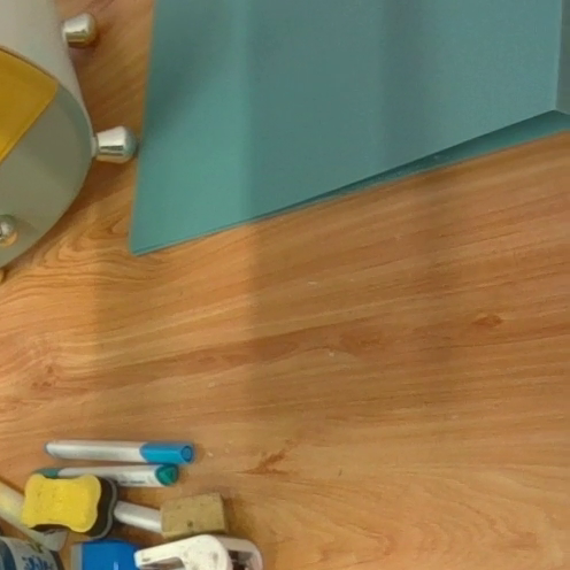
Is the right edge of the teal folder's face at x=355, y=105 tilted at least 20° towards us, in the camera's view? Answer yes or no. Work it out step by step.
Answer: Normal (right, down, forward): (-0.67, -0.23, -0.71)
Result: yes
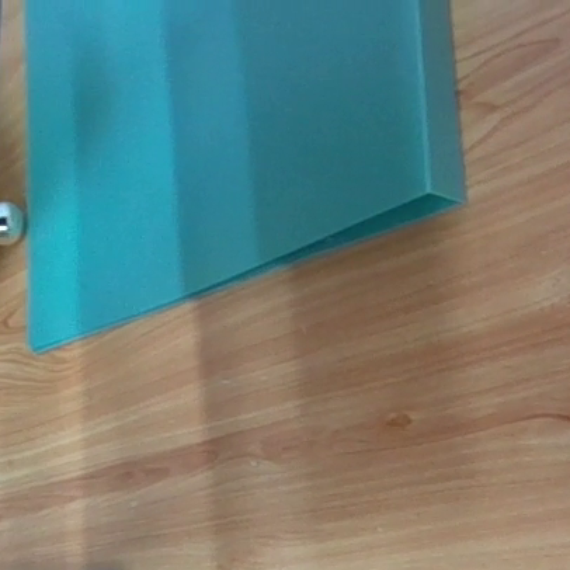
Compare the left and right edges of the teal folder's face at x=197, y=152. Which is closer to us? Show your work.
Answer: Normal (right, down, forward): (-0.63, -0.19, -0.75)
Result: right
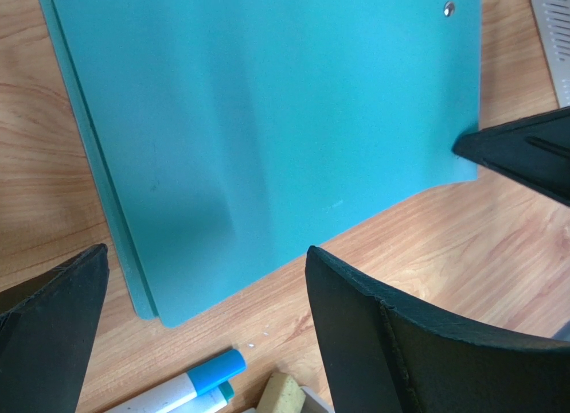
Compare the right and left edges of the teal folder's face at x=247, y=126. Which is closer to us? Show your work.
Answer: Normal (right, down, forward): (0.62, 0.19, -0.76)
Result: left
